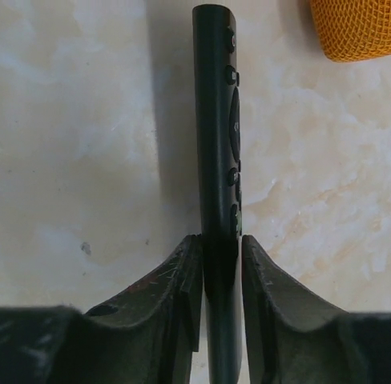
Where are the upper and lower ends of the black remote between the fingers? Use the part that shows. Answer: (214, 4) and (224, 383)
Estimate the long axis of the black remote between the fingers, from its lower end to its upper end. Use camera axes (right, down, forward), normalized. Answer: [-0.04, -0.98, -0.17]
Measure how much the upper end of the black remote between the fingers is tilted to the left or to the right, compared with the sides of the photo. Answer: 1° to the left
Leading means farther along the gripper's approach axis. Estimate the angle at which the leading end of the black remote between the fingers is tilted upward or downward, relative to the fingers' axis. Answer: 51° upward
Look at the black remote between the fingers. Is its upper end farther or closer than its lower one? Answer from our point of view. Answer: closer
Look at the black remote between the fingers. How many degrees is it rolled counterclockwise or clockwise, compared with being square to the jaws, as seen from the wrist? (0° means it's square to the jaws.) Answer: 2° counterclockwise
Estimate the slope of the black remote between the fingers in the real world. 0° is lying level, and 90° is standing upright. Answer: 3°
